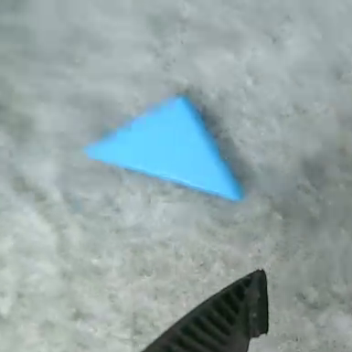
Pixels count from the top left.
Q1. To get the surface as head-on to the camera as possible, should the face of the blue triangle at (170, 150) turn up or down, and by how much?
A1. Turn it up by 5°

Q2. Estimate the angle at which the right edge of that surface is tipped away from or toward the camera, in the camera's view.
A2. Toward by 17°

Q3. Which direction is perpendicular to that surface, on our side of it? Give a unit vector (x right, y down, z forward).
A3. [-0.27, 0.13, -0.95]

